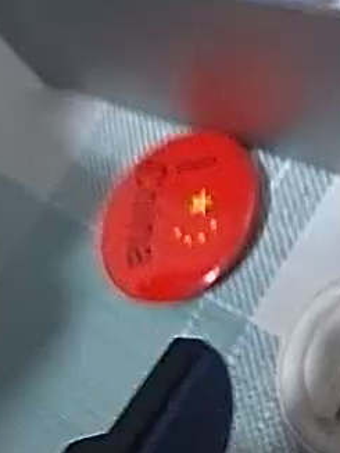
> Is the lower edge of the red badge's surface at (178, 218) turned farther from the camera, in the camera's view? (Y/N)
N
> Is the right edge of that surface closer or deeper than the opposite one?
closer
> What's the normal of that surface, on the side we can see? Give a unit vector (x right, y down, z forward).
[-0.53, -0.44, -0.73]
